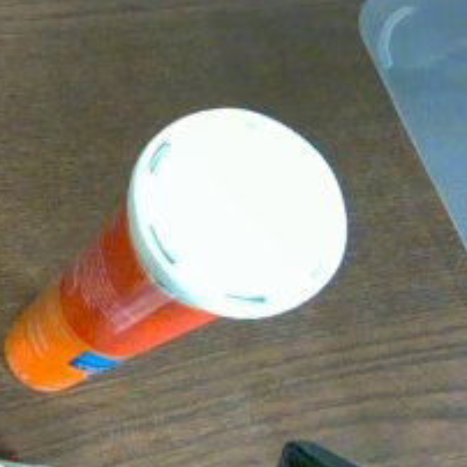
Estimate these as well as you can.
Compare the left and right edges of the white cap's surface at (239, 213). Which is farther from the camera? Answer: Right.
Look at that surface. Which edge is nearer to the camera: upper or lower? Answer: Lower.
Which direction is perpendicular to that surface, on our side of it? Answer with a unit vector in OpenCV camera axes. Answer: x=0.40, y=-0.31, z=-0.86
